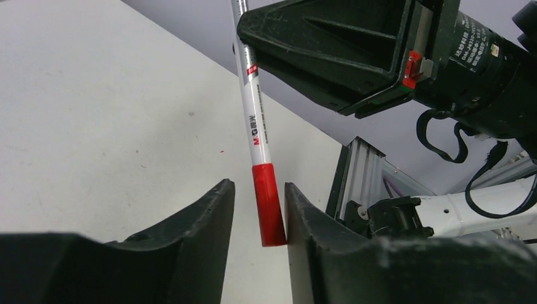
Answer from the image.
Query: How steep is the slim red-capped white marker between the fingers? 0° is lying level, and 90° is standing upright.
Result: 22°.
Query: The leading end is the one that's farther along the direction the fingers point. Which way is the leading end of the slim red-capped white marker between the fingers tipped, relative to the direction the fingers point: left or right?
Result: Left.
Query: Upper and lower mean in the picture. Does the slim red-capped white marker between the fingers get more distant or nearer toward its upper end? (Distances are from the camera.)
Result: More distant.
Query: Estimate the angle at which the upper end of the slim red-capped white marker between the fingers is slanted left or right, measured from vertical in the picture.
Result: Left by 9°.
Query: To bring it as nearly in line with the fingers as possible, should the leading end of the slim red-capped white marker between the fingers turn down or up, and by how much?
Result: Turn it down by 31°.
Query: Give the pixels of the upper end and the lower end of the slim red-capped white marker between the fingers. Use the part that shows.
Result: (x=241, y=32) and (x=273, y=246)
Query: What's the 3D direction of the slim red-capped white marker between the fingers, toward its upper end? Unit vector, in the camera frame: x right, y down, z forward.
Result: (-0.15, -0.98, 0.15)
